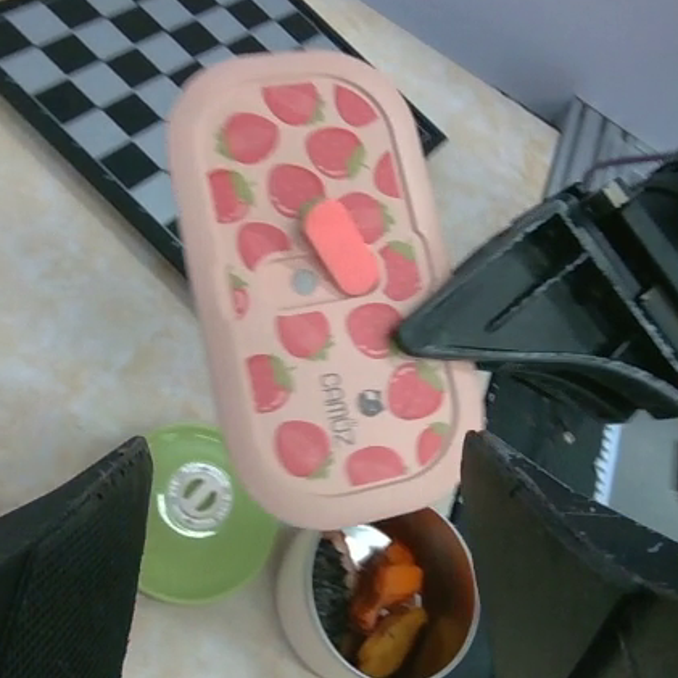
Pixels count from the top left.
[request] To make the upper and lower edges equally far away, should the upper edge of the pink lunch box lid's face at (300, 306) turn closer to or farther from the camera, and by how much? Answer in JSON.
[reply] {"turn": "closer", "degrees": 12}
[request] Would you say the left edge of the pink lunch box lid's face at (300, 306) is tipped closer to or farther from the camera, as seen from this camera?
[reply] closer
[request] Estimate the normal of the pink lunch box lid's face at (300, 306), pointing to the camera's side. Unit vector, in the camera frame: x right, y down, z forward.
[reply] (0.21, -0.16, -0.96)
